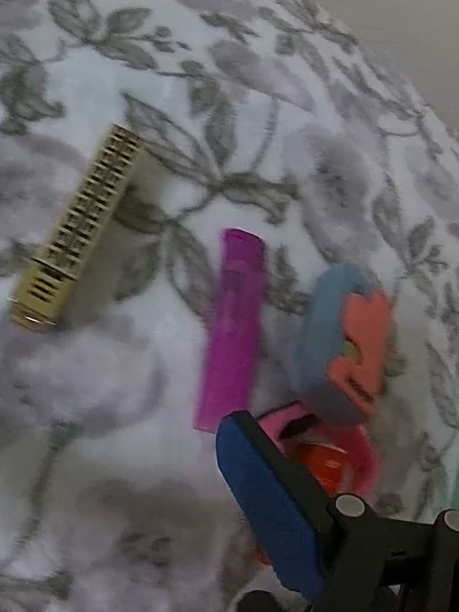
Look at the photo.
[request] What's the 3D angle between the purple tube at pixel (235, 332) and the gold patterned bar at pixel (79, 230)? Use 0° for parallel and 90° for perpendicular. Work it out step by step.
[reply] Ends: lower (217, 433); upper (246, 230)
Axis, upper to lower (right, down, forward): x=-0.13, y=0.95, z=-0.30
Other ends: upper (130, 131); lower (26, 329)
Other axis, lower to upper: x=0.30, y=-0.86, z=0.40
Result: 13°
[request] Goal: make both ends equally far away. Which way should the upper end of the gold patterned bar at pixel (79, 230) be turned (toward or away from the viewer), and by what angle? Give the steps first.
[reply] Ends: upper (130, 131); lower (26, 329)
Axis, lower to upper (right, down, forward): x=0.30, y=-0.86, z=0.40
Result: turn it 27° toward the viewer
